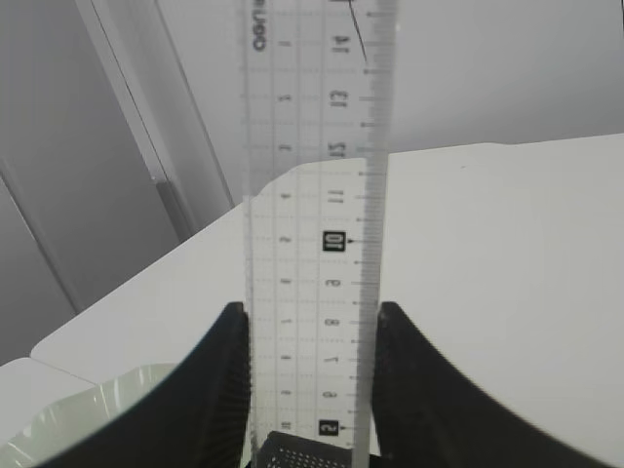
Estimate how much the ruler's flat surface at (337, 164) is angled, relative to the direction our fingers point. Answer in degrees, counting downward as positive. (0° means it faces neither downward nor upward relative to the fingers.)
-11
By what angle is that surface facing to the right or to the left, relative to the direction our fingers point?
5° left
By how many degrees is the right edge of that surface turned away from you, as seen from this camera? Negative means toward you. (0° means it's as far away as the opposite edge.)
-1
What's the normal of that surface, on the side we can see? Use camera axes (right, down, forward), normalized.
[-0.07, 0.27, -0.96]
